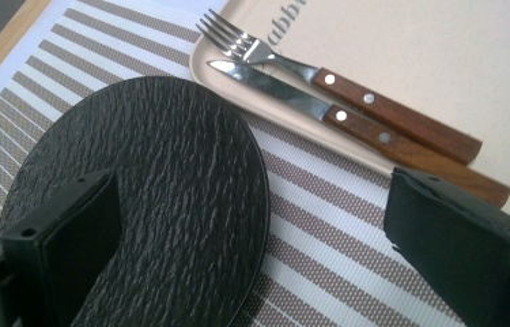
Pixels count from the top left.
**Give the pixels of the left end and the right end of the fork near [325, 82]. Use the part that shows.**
[196, 24] and [478, 152]

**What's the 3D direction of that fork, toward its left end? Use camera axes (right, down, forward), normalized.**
[-0.74, -0.52, 0.42]

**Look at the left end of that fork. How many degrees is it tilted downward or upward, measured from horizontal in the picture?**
Upward by 24 degrees.

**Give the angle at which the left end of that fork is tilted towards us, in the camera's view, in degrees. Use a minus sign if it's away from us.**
-26

